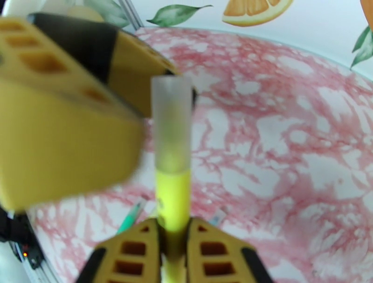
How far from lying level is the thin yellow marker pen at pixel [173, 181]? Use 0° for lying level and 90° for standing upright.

42°

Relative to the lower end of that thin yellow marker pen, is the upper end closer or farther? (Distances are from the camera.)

closer

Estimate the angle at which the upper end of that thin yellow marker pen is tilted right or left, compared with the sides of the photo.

1° left

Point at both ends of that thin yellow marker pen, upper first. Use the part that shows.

[170, 75] and [176, 282]

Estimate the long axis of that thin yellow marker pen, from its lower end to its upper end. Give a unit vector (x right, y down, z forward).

[-0.01, -0.97, -0.24]

